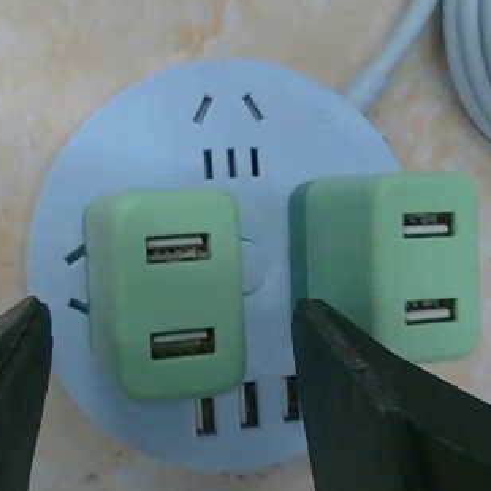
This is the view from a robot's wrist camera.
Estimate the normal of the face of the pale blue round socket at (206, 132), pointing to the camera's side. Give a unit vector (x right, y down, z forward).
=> [0.32, 0.02, -0.95]
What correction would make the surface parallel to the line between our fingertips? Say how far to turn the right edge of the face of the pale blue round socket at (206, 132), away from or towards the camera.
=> Turn it towards the camera by 14°.
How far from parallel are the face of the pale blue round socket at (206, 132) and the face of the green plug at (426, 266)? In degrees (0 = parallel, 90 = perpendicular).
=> 2°.
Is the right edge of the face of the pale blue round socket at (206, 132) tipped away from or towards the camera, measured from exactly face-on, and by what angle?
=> Away from the camera by 16°.
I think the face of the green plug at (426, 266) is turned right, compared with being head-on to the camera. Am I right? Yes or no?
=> Yes.
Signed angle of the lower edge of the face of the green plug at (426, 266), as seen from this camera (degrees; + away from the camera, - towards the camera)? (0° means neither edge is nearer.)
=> 5
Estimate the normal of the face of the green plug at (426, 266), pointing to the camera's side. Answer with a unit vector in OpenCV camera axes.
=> [0.29, 0.04, -0.96]
